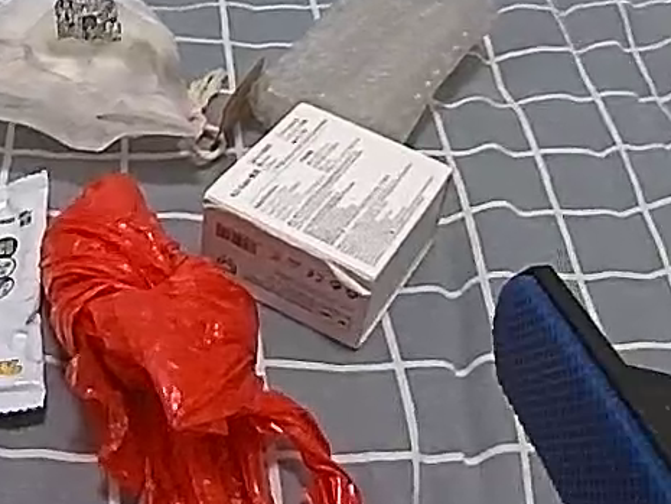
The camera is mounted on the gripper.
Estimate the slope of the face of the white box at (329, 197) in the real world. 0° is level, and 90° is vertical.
3°.
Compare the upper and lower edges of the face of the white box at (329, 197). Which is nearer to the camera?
Lower.
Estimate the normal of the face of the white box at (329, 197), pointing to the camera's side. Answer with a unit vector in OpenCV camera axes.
[0.15, -0.69, -0.71]
